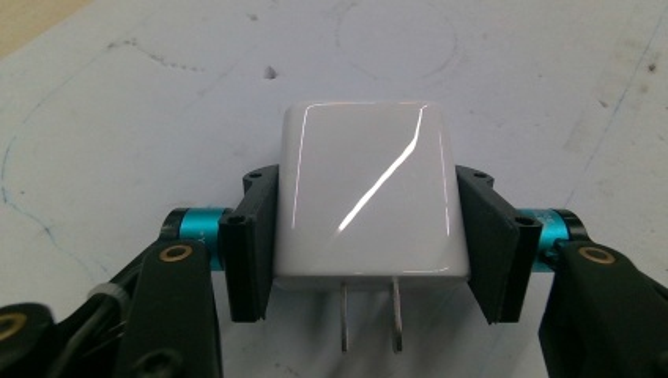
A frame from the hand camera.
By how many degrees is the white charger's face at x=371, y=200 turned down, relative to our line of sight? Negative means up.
-19
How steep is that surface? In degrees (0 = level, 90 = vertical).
2 deg
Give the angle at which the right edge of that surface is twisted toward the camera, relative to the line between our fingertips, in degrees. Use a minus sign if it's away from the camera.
1
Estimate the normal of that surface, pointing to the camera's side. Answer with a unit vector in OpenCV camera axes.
(-0.02, -0.36, -0.93)
